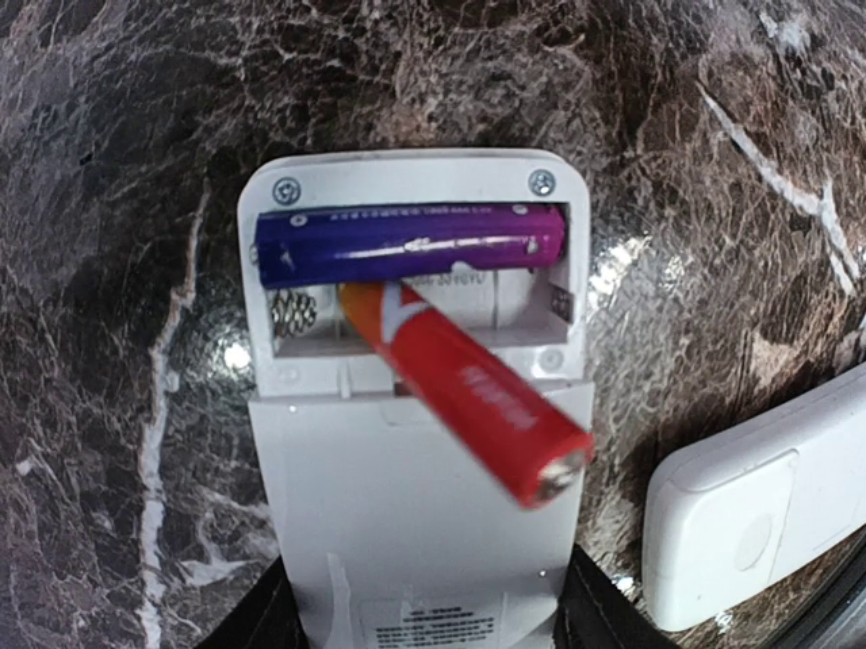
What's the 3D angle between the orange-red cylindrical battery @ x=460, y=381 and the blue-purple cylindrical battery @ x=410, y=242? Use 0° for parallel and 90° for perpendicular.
67 deg.
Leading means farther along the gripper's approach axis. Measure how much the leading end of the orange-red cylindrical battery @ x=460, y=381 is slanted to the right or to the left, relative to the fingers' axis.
Left by 30 deg.
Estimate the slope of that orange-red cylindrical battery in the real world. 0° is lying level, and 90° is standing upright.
59 deg.
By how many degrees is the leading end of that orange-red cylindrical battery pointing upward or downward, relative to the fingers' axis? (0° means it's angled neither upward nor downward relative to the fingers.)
Up by 8 deg.
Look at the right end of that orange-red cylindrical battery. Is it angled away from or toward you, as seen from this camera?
Toward.
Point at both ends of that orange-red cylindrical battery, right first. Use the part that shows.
x=569, y=484 and x=351, y=276
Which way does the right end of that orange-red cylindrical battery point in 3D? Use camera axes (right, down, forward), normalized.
(0.52, 0.45, -0.73)
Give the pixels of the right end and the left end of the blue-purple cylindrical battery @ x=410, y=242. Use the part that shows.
x=565, y=235 and x=256, y=255
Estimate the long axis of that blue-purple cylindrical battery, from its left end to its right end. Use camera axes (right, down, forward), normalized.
(0.99, -0.08, 0.12)
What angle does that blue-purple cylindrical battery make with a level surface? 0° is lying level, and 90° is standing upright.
3 deg.
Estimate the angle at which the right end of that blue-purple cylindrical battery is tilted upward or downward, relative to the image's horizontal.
Up by 4 deg.
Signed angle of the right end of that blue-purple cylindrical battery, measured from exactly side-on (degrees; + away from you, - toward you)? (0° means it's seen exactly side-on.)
5
